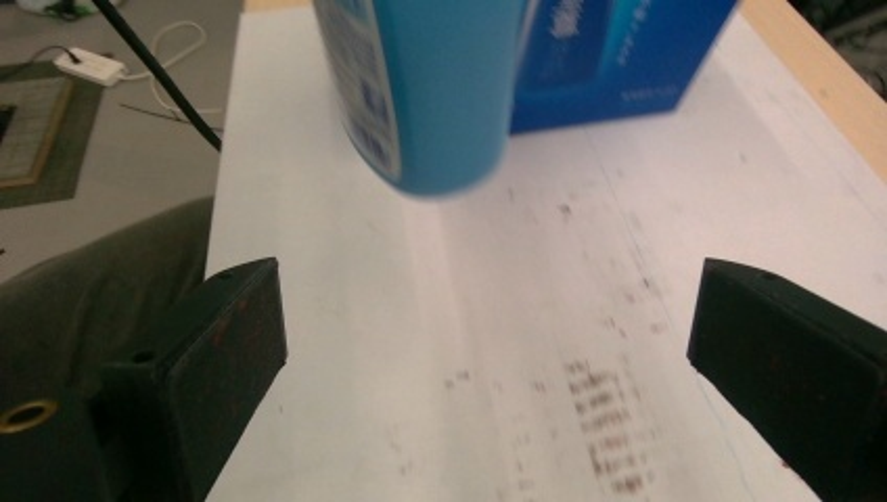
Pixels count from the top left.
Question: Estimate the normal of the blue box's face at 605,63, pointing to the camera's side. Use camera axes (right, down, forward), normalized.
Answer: (0.18, 0.85, -0.49)

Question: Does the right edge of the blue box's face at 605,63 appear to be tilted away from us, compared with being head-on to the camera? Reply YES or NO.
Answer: YES

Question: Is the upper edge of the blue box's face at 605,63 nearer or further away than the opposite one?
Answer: Nearer.

